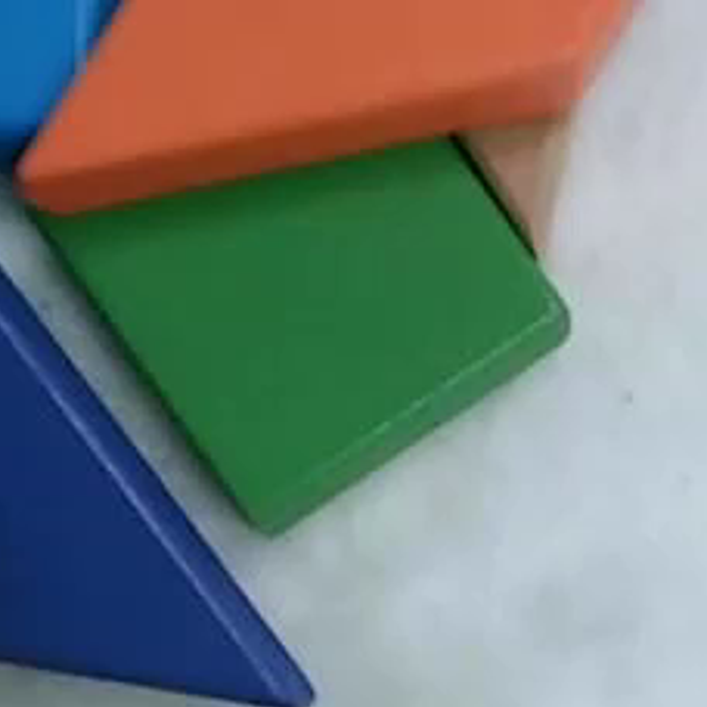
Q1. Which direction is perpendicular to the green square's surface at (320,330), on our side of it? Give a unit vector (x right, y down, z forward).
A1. (-0.18, -0.35, -0.92)

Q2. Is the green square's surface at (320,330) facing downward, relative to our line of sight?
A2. no

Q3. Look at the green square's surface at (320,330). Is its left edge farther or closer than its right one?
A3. farther

